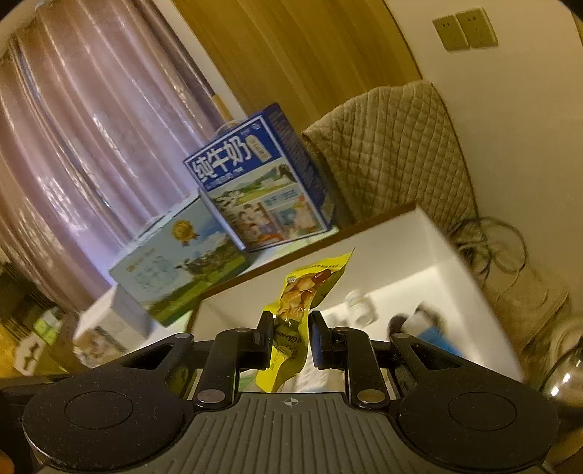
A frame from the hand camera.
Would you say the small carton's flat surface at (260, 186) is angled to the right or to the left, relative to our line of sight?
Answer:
To the left.
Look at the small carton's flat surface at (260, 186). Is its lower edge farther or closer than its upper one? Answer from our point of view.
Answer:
Farther.
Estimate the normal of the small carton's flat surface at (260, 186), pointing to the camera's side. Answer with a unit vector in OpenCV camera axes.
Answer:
x=-0.25, y=0.61, z=-0.75
